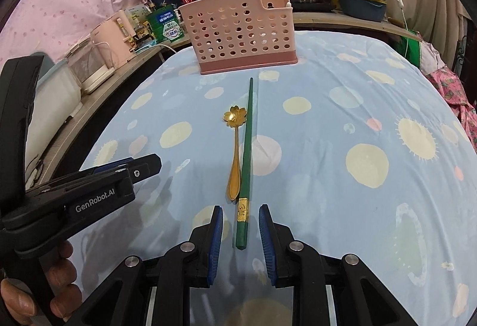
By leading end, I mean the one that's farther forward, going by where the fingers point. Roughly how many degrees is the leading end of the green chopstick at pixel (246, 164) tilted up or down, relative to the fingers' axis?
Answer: 38° up
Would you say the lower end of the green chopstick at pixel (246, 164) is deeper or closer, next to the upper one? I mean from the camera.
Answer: closer
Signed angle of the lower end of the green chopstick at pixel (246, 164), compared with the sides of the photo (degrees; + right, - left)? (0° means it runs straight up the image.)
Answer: -4
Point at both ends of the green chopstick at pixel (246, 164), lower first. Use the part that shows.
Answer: (240, 250) and (251, 77)
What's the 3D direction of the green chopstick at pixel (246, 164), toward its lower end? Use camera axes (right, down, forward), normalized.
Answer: (-0.08, 0.79, -0.61)
